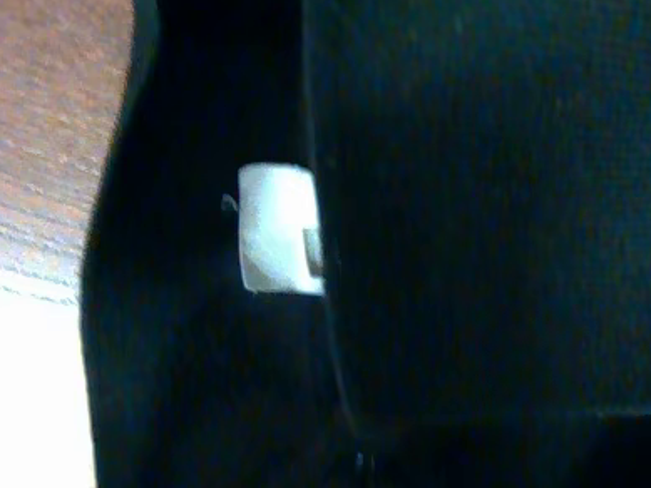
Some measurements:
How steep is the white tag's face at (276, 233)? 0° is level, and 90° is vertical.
11°
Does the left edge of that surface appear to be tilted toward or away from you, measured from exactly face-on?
away
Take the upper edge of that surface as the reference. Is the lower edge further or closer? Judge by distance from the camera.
further
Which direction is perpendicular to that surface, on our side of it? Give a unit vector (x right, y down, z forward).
x=-0.12, y=0.17, z=-0.98
